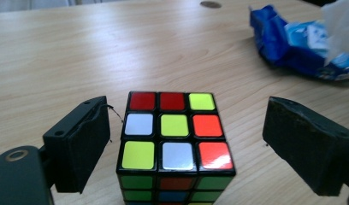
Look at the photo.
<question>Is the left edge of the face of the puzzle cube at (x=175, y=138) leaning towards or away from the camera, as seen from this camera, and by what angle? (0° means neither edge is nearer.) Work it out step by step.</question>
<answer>Normal (right, down, forward): x=0.09, y=-0.69, z=-0.72
Result: 6 degrees towards</answer>
